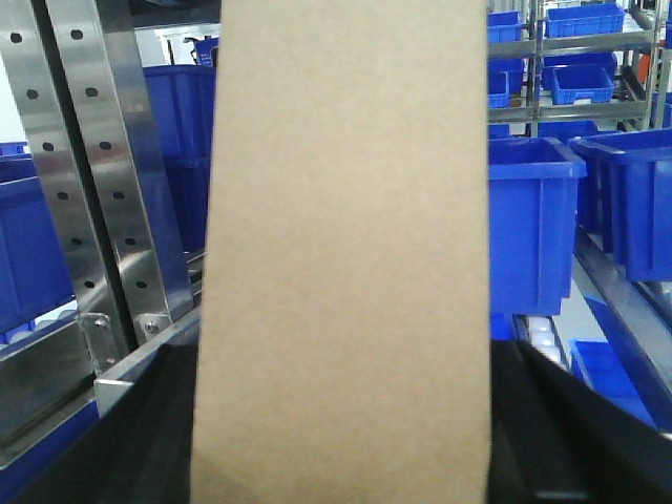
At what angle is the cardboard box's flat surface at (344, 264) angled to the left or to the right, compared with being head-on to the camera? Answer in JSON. {"direction": "left", "degrees": 2}
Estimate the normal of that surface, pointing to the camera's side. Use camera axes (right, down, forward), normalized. [-0.05, -0.01, -1.00]
